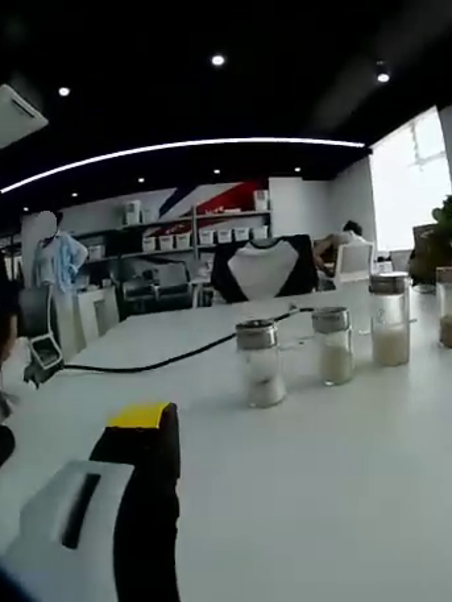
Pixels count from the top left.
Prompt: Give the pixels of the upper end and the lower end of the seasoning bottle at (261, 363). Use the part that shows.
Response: (253, 320) and (269, 406)

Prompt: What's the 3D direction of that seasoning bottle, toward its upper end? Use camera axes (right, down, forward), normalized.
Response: x=-0.14, y=-0.99, z=-0.10

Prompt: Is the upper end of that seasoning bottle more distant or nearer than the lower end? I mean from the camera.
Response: nearer

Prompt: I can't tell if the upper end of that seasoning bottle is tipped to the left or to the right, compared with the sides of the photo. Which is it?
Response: left

